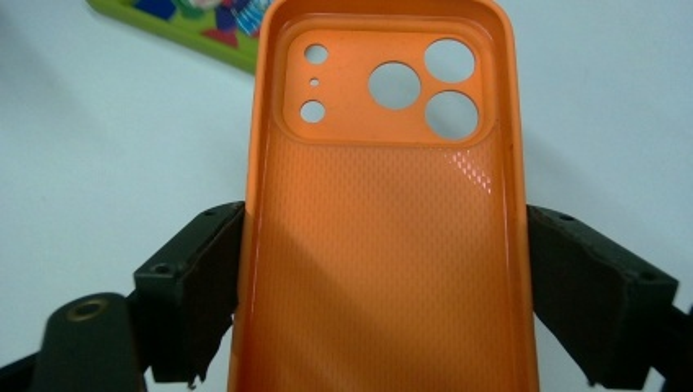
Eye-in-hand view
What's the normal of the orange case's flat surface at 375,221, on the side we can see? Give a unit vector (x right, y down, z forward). (0.00, -0.26, -0.97)
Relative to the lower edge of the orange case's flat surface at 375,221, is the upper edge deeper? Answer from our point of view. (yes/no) yes
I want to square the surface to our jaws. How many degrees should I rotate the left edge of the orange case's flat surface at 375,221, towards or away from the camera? 0°
